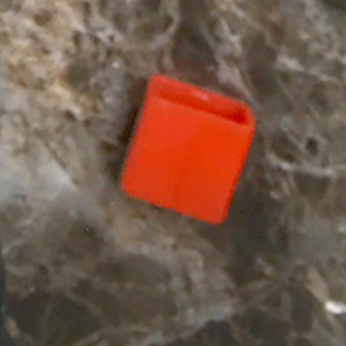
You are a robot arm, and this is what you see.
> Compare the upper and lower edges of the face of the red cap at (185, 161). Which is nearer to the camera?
upper
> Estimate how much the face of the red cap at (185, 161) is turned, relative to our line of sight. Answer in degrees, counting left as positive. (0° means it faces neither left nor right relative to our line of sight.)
1
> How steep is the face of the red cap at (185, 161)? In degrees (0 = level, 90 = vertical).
1 deg
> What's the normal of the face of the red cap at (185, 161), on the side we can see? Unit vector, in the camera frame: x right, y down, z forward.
x=-0.03, y=0.54, z=-0.84
